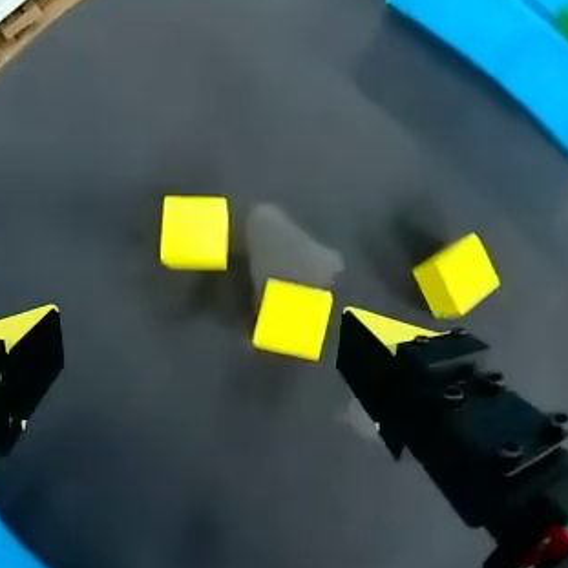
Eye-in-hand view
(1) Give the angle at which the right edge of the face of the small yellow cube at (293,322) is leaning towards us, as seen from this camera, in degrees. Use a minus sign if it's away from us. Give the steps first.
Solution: Normal (right, down, forward): [0.11, -0.11, -0.99]
Result: -8
